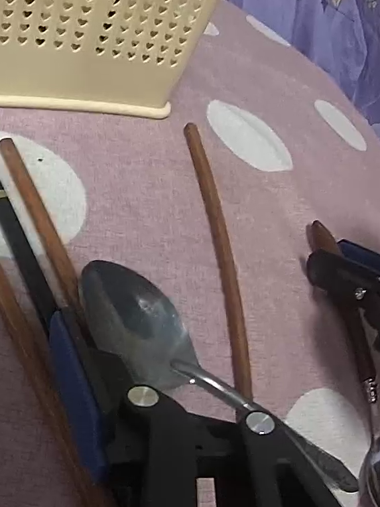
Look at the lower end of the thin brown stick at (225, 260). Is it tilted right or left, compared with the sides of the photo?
Right

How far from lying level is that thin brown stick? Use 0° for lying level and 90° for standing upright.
0°

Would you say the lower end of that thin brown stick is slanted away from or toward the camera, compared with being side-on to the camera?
Toward

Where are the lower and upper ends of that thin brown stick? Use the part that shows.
(244, 400) and (189, 123)

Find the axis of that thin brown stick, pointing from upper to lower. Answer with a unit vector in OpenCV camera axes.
x=0.15, y=0.83, z=-0.54

